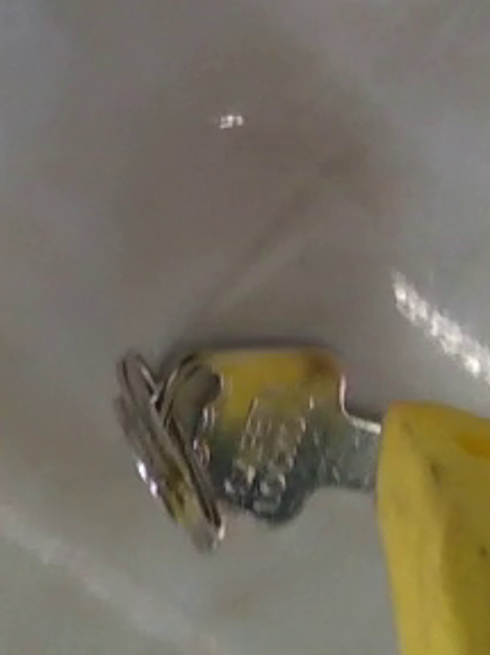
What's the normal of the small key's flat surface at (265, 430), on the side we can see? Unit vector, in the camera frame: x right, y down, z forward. x=0.19, y=0.48, z=-0.86
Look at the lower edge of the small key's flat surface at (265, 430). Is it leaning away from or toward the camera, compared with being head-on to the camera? Away.
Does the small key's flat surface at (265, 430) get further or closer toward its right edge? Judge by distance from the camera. Further.
